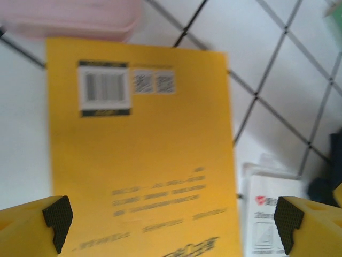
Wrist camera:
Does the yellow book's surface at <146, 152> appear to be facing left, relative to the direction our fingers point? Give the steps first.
Normal (right, down, forward): x=0.40, y=-0.07, z=-0.91
Fingers: x=0.00, y=-0.44, z=0.90
Result: no
